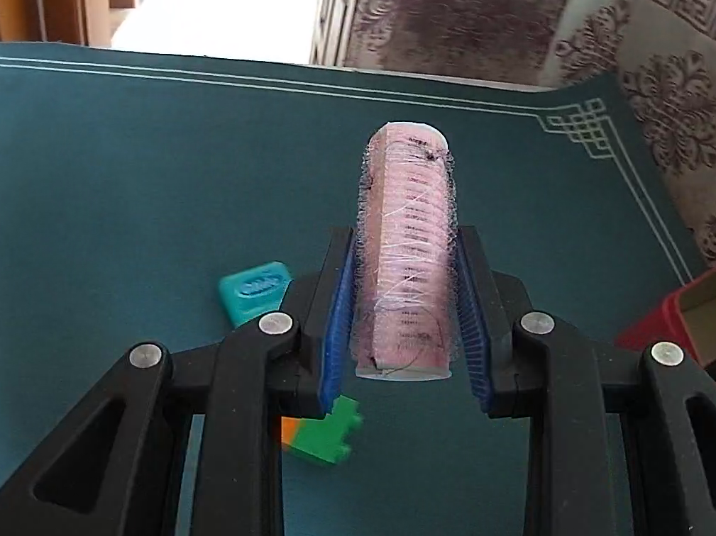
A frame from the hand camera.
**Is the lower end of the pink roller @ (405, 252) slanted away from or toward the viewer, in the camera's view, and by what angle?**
15 degrees toward

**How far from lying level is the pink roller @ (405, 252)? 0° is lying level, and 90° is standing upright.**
21 degrees

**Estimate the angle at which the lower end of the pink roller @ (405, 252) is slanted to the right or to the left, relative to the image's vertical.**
2 degrees left

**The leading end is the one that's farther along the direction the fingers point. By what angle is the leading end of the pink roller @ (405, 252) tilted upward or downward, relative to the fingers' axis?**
45 degrees up

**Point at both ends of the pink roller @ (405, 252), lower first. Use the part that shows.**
(400, 380) and (409, 123)

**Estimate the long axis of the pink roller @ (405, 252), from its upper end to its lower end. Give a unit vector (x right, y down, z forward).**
x=-0.07, y=0.98, z=-0.20

